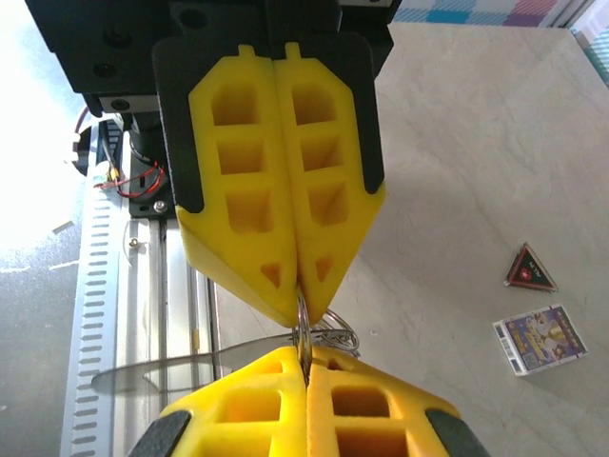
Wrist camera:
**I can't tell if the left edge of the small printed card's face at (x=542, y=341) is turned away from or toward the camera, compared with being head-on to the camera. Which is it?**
toward

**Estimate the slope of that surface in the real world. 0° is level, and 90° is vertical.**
2°

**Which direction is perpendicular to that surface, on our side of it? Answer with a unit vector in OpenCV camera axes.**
x=0.14, y=-0.42, z=-0.90

